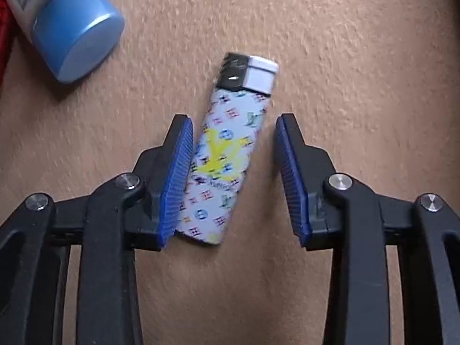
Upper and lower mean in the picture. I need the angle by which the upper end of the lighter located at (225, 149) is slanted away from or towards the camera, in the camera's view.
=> 7° towards the camera
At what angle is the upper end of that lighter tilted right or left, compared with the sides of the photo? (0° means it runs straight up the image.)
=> 18° right
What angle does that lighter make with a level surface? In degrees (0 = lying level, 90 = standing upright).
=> 2°
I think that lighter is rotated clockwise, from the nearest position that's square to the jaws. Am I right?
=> yes
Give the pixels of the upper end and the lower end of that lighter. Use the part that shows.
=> (255, 55) and (194, 241)
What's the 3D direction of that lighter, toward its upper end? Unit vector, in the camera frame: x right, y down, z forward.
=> [0.31, -0.94, -0.18]
